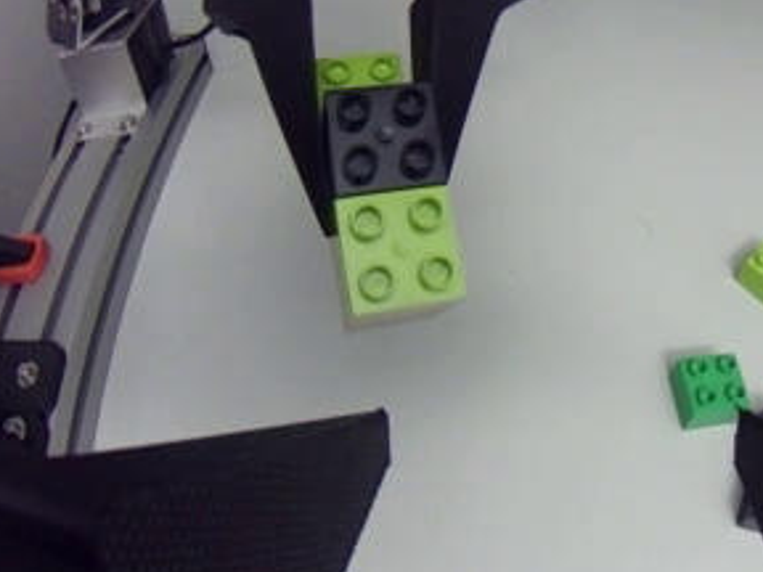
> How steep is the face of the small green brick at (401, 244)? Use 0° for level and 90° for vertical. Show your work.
Normal (right, down, forward): (0.09, -0.10, -0.99)
Up: (-0.11, -0.57, -0.81)
Result: 31°
